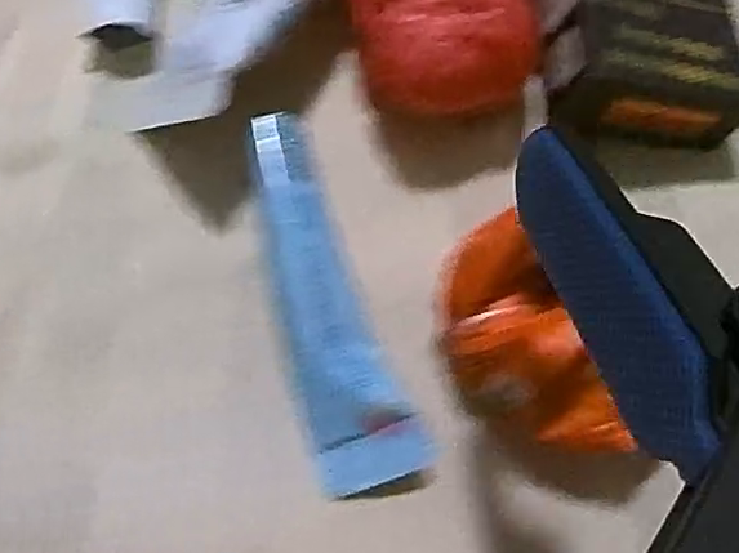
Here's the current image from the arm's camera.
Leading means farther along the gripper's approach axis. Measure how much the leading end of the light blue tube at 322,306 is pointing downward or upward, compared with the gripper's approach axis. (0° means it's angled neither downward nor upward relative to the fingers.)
Upward by 30 deg
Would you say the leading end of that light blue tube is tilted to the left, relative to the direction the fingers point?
Yes
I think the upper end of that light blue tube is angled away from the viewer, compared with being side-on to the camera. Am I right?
Yes
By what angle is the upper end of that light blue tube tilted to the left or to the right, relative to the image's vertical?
To the left by 17 deg
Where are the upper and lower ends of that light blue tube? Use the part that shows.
263,115 and 379,493
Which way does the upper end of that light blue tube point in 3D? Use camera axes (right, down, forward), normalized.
x=-0.32, y=-0.91, z=0.25
